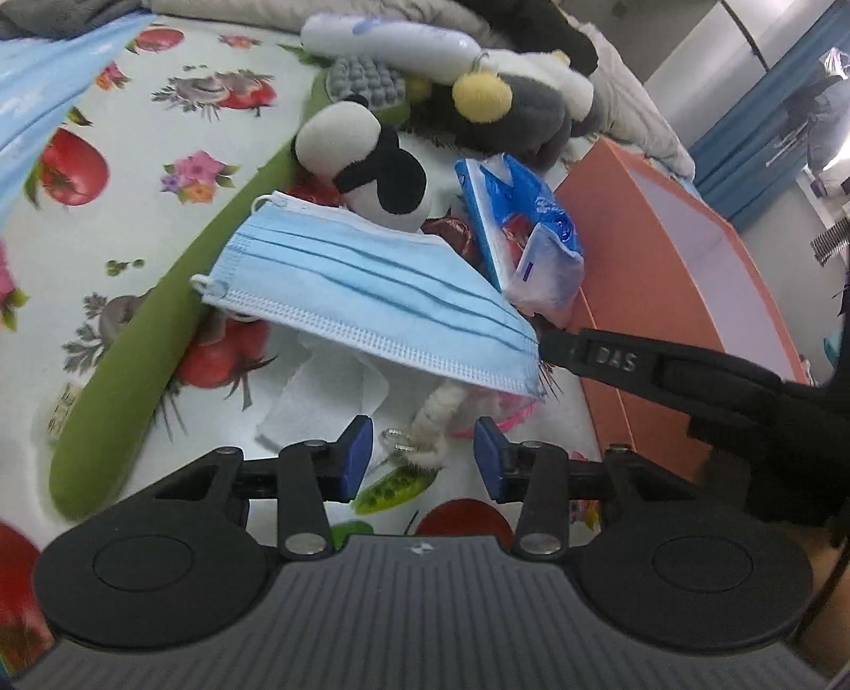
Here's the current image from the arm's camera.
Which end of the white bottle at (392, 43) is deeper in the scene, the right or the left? Left.
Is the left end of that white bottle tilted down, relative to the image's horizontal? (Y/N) N
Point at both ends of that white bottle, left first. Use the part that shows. (301, 30) and (480, 67)
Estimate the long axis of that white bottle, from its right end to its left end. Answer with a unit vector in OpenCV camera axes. (-0.86, -0.49, 0.18)
